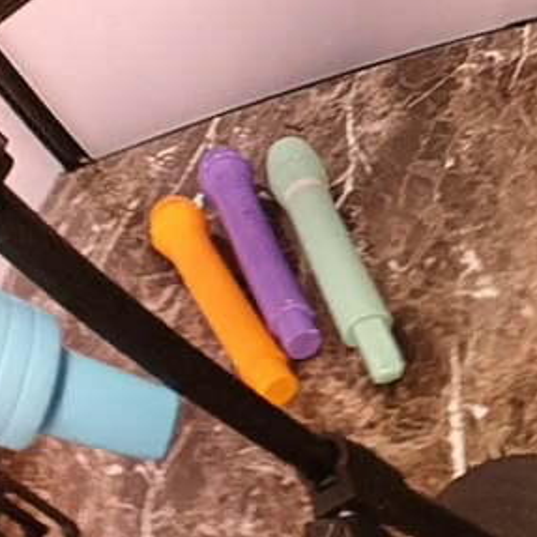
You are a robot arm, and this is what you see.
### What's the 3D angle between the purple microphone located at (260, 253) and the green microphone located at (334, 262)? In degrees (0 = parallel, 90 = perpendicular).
4 deg.

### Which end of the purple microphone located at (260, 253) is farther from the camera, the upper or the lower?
Upper.

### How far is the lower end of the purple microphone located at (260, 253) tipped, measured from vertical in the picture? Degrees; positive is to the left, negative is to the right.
-24

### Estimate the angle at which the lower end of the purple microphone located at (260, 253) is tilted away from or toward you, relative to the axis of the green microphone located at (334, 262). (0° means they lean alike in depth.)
2 deg toward.

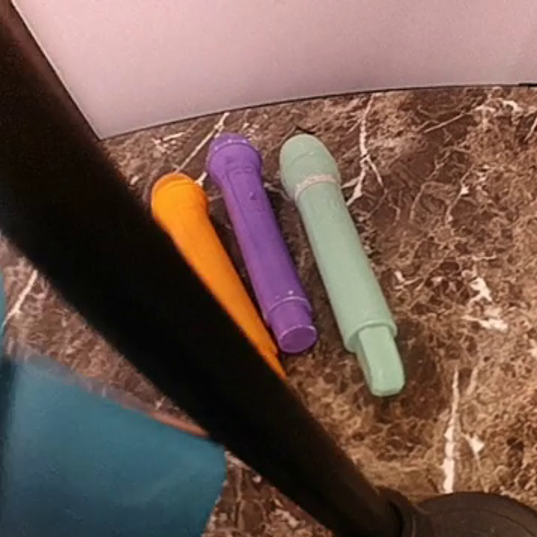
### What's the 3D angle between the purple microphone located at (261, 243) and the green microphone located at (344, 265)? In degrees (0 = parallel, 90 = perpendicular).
5 deg.

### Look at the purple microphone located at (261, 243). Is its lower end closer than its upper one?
Yes.

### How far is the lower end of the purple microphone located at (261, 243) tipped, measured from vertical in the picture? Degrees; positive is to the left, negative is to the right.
-20

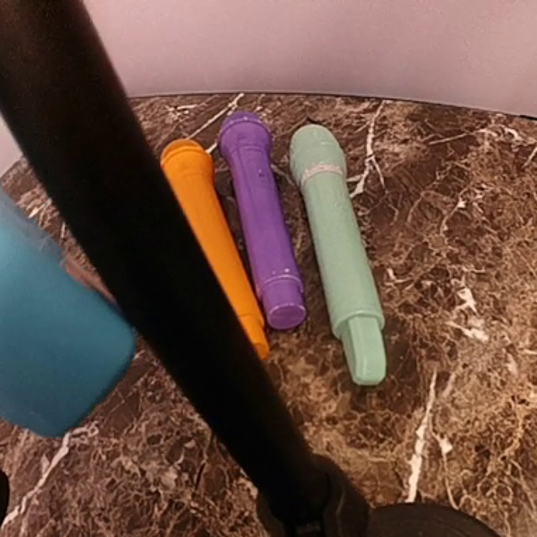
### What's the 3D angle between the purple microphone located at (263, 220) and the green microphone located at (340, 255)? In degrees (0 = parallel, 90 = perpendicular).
4 deg.

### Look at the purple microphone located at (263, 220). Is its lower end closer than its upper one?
Yes.

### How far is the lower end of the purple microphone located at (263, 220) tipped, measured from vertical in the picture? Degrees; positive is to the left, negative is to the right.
-13

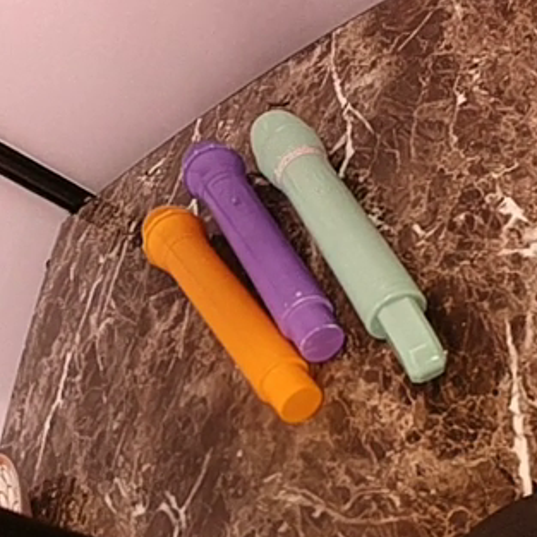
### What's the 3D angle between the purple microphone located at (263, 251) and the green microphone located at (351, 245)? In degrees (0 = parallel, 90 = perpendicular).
4 deg.

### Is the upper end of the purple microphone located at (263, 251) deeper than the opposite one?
Yes.

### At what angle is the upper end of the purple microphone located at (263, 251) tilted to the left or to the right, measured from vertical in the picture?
32 deg left.

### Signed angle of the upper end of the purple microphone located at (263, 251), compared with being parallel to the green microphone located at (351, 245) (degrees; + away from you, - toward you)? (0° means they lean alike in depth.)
2

